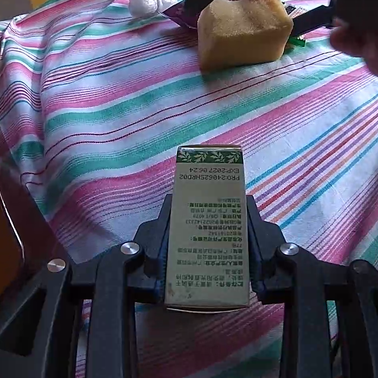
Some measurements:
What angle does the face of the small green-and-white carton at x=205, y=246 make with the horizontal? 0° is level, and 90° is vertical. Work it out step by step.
Normal (right, down, forward): x=-0.10, y=-0.51, z=-0.86
Up: x=-0.02, y=-0.45, z=-0.89
Result: 6°
